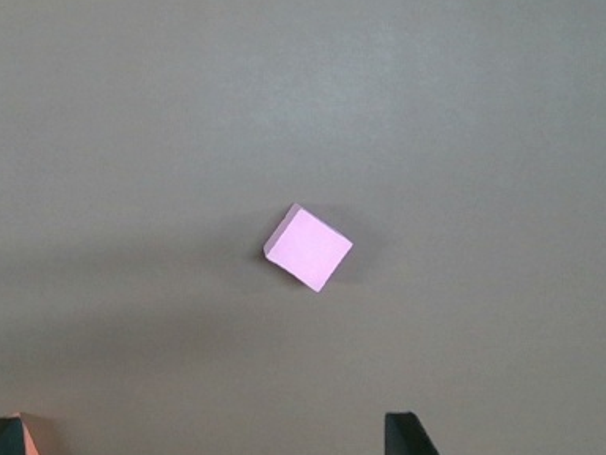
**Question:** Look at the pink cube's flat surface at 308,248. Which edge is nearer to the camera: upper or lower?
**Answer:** the upper edge

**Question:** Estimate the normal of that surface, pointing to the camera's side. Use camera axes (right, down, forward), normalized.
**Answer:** (0.09, 0.13, -0.99)

